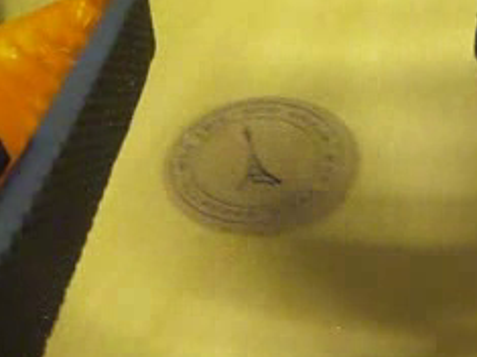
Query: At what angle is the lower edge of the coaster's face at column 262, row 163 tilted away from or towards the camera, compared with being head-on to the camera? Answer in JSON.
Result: {"direction": "towards", "degrees": 23}
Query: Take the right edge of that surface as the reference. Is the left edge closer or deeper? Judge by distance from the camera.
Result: deeper
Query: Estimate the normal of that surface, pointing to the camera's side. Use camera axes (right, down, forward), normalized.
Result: (-0.32, -0.36, -0.88)
